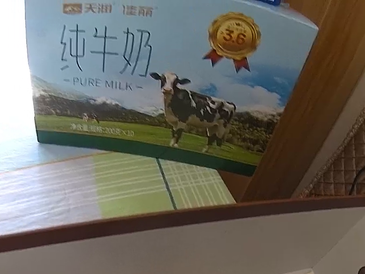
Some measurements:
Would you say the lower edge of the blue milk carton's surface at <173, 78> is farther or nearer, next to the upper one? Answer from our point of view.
farther
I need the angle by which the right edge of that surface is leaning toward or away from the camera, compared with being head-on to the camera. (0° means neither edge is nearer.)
6 deg toward
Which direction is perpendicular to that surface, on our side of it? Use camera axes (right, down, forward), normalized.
x=-0.07, y=0.55, z=-0.83
